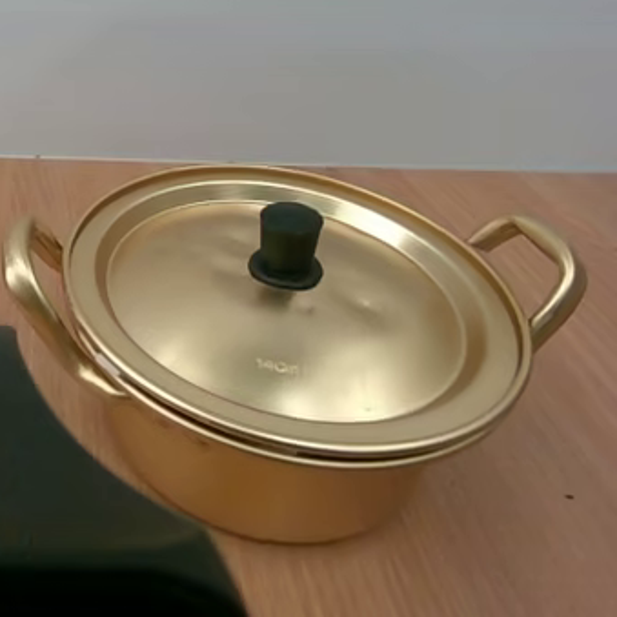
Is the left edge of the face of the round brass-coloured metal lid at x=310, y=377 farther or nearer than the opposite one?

nearer

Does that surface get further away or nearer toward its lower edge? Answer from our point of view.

nearer

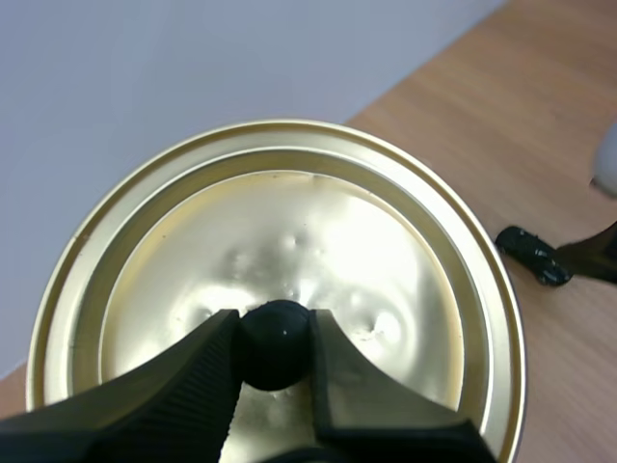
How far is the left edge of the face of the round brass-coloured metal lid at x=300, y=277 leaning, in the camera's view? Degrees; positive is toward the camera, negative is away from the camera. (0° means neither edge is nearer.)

-3

